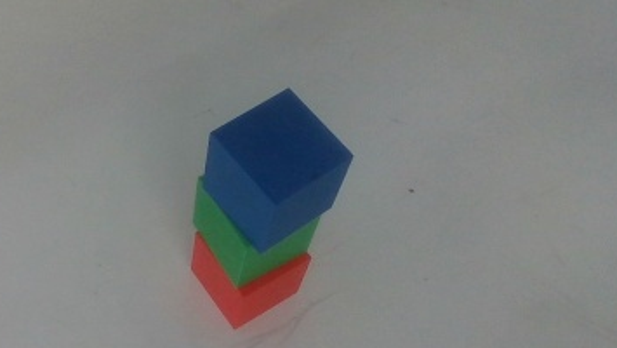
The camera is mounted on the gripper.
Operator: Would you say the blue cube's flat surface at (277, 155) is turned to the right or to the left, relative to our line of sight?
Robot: To the right
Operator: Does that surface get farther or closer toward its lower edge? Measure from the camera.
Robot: Closer
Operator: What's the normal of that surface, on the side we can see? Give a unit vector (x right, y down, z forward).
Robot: x=0.17, y=-0.46, z=-0.87
